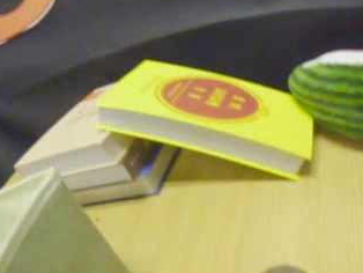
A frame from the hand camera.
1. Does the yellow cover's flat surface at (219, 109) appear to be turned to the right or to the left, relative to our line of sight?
Right.
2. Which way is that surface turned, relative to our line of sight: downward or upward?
Up.
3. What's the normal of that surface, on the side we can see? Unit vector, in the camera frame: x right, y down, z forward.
x=0.16, y=-0.80, z=-0.58
